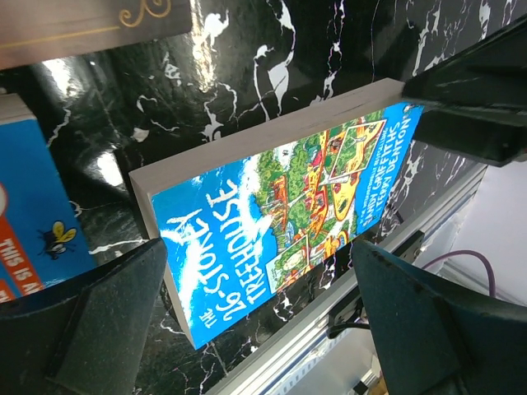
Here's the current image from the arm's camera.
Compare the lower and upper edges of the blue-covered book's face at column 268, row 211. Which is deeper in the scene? Lower.
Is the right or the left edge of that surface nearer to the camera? Left.
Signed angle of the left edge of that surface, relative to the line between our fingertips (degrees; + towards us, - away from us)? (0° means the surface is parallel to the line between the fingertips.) 38
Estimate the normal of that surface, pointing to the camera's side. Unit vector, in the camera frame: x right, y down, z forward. (0.61, 0.50, -0.62)
